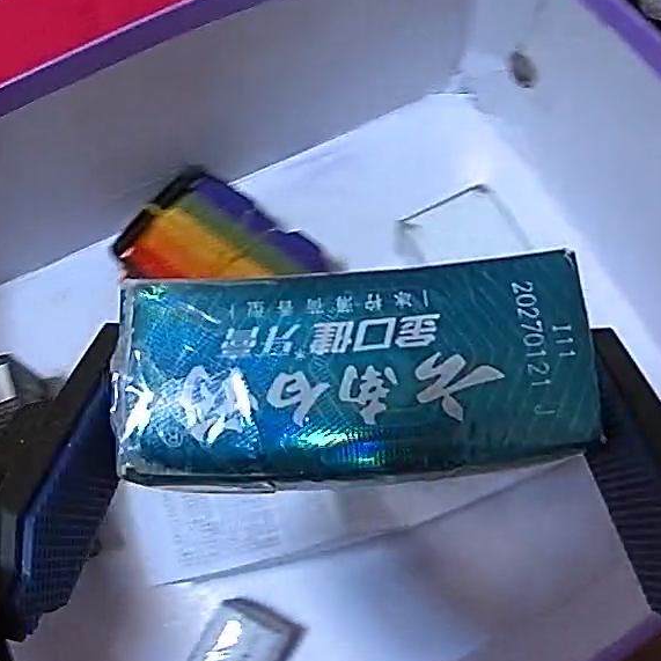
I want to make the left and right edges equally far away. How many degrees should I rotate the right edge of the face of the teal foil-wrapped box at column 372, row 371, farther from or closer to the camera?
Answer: Turn it 3° closer to the camera
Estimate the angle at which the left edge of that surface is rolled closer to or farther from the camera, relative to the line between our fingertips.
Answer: 1° closer to the camera
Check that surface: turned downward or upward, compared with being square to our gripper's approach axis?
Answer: Upward
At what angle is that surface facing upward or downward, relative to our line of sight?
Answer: 6° upward
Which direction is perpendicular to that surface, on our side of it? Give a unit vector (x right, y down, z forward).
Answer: (0.00, -0.16, -0.99)
